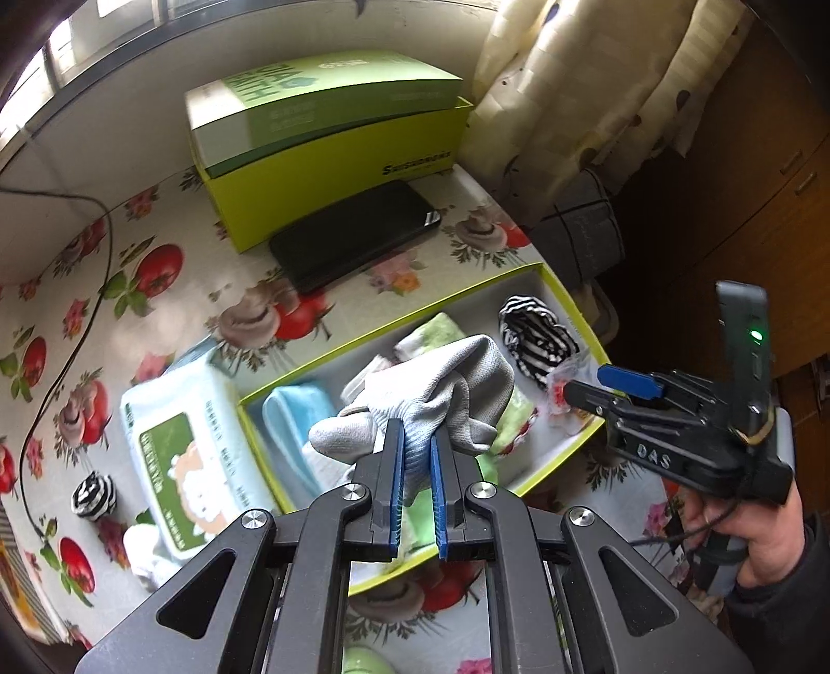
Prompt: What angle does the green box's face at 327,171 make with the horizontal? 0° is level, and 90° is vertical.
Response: 90 degrees

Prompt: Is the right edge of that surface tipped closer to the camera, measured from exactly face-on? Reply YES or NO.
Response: NO

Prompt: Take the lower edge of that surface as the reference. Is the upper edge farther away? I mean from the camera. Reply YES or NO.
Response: NO

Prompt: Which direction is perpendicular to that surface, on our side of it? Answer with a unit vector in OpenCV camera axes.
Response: (0.57, 0.79, -0.22)

